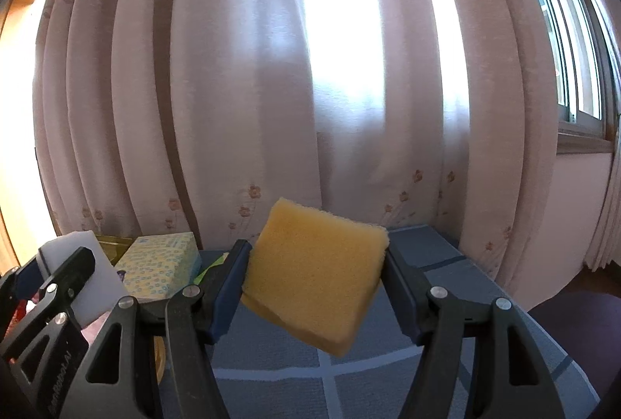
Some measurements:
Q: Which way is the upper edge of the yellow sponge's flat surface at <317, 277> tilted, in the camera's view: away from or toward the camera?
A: away
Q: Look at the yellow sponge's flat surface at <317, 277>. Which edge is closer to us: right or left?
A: right
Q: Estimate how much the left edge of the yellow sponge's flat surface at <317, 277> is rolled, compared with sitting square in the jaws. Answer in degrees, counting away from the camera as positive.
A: 12
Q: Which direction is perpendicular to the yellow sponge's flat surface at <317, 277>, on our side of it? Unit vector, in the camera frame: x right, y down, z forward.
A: (-0.21, -0.56, -0.80)
